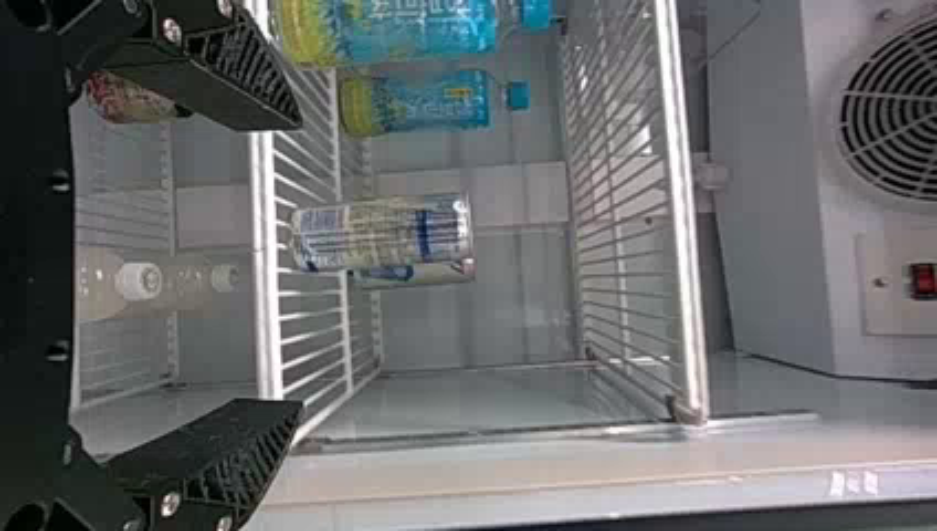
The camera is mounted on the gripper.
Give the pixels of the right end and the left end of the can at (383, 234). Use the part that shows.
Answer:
(471, 227) and (290, 241)
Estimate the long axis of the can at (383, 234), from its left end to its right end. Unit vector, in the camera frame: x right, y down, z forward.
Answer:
x=1.00, y=-0.08, z=0.00
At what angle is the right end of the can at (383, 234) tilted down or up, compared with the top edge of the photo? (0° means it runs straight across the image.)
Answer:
4° up
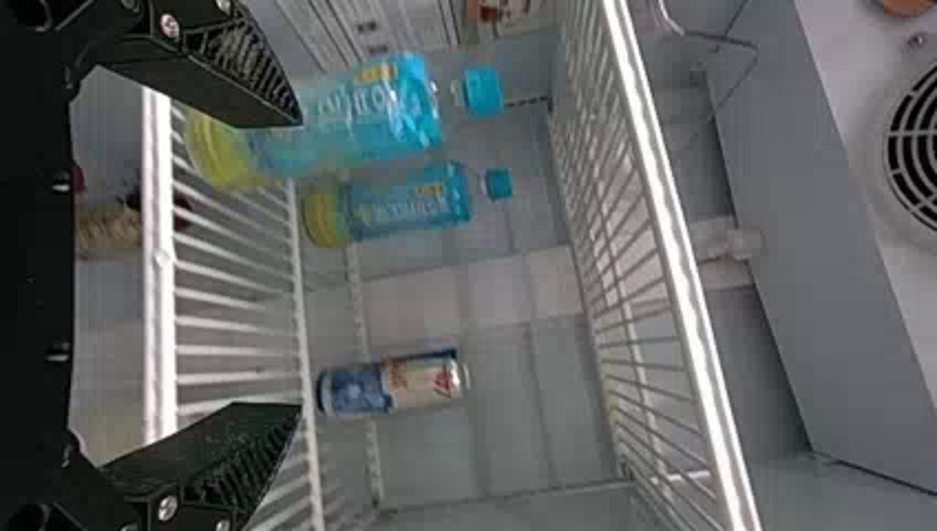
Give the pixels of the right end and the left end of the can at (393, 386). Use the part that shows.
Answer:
(465, 373) and (317, 400)
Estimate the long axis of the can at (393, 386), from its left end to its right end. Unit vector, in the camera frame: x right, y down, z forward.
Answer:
x=0.98, y=-0.20, z=-0.09
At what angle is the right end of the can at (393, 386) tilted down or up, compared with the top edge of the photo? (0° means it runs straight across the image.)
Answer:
10° up
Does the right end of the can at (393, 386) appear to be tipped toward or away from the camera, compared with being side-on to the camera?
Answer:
toward
